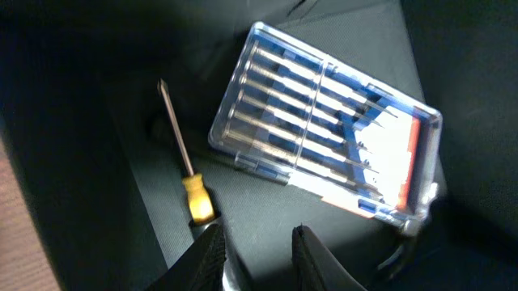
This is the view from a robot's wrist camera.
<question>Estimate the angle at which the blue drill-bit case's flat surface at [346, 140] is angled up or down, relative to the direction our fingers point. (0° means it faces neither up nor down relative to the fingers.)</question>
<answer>32° up.</answer>
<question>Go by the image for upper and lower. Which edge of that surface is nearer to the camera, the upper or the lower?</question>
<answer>Lower.</answer>
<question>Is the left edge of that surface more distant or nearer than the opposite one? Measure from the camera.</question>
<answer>Nearer.</answer>
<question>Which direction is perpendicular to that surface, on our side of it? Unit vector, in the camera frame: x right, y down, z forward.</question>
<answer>[0.33, -0.10, -0.94]</answer>
